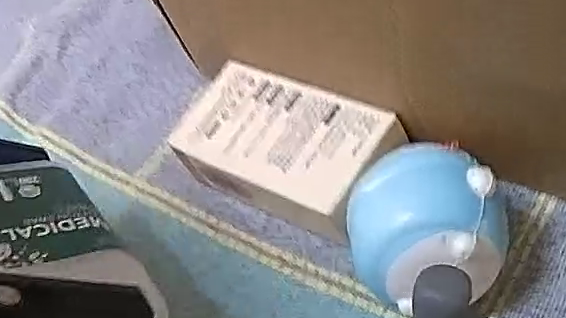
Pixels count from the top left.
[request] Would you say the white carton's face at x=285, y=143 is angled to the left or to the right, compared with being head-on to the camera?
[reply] Left
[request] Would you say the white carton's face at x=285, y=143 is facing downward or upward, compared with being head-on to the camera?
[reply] Up
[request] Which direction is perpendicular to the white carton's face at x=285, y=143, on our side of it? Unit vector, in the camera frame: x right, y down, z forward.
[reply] (-0.37, -0.56, -0.74)
